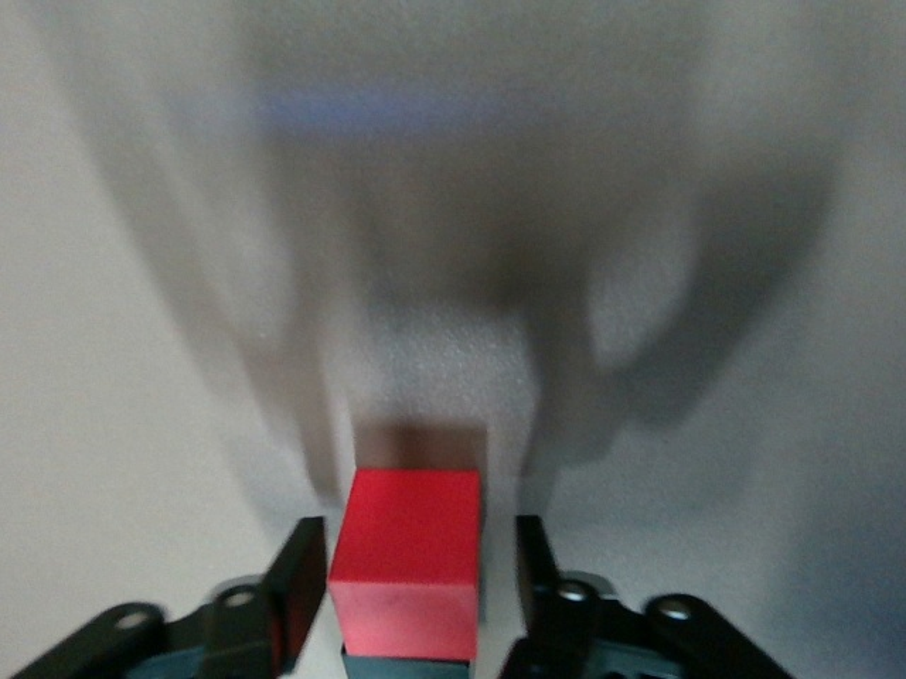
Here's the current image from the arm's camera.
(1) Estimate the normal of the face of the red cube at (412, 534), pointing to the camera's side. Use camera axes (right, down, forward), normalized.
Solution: x=0.01, y=-0.83, z=-0.55
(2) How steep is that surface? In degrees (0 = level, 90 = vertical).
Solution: 89 degrees
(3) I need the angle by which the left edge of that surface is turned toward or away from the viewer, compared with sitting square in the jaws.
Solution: 1 degree toward the viewer
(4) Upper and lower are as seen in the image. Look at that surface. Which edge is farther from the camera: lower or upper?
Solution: the upper edge
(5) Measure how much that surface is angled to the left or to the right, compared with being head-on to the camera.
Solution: 3 degrees to the left
